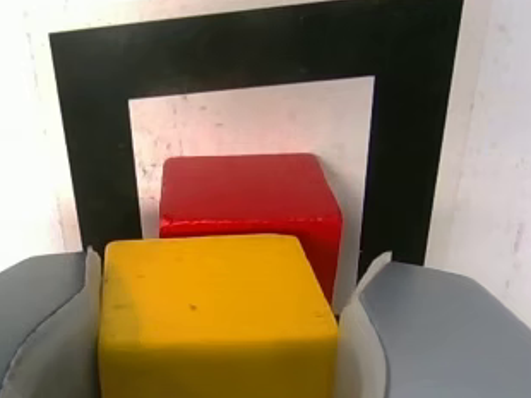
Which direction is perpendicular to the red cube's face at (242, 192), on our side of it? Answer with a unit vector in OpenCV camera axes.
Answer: (0.02, -0.91, -0.42)
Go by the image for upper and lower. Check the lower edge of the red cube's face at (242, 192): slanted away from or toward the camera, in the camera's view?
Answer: toward
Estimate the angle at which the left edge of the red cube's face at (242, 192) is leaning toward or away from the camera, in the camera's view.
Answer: 1° toward
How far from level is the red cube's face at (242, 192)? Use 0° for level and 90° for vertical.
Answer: 89°
